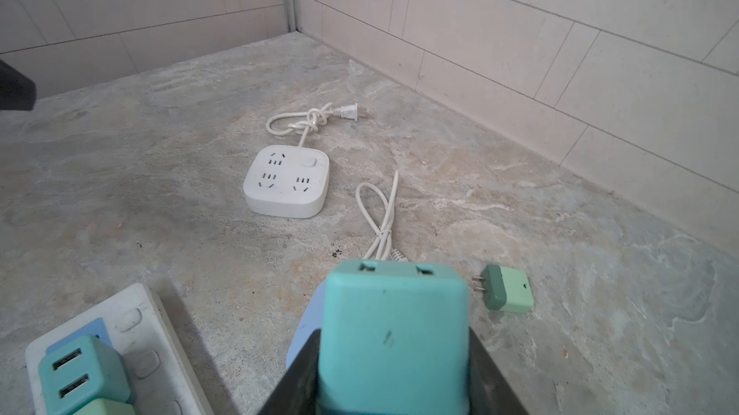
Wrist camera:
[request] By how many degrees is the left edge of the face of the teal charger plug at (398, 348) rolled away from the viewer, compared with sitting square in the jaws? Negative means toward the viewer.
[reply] 1
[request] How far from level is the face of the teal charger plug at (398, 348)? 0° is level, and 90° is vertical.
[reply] 38 deg
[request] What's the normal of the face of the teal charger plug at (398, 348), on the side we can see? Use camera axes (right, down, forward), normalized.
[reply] x=-0.07, y=-0.05, z=-1.00
